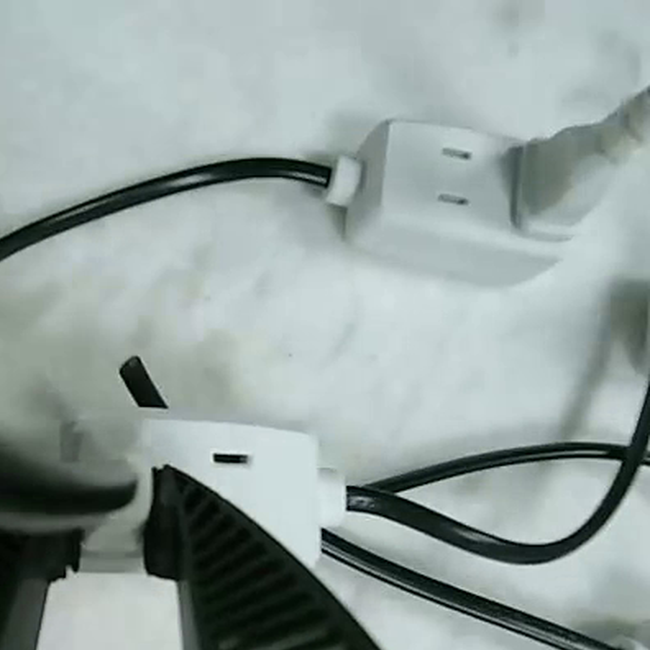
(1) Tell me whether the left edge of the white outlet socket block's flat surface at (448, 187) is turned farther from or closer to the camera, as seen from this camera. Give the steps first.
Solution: Normal (right, down, forward): (0.32, -0.28, -0.91)
Result: Closer.
